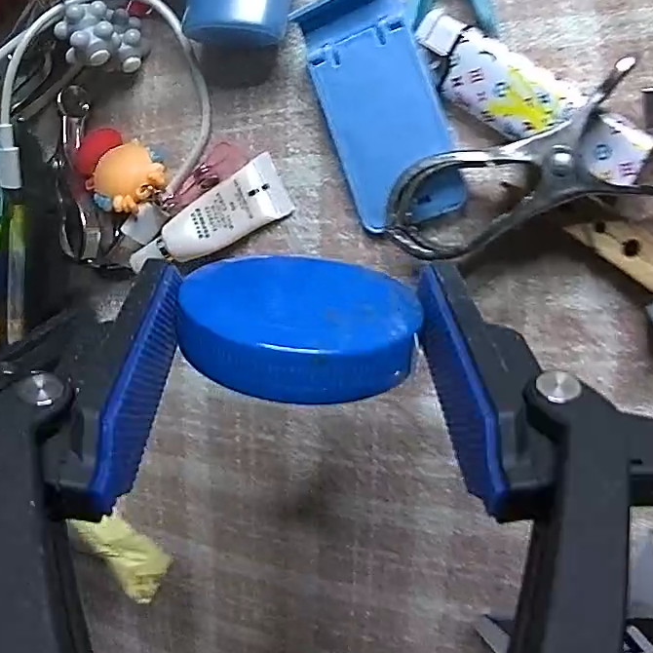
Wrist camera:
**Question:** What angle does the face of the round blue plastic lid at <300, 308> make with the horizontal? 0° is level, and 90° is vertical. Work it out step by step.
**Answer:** Normal (right, down, forward): x=0.06, y=-0.89, z=-0.45
Up: x=-0.43, y=0.14, z=-0.89
Result: 76 degrees.

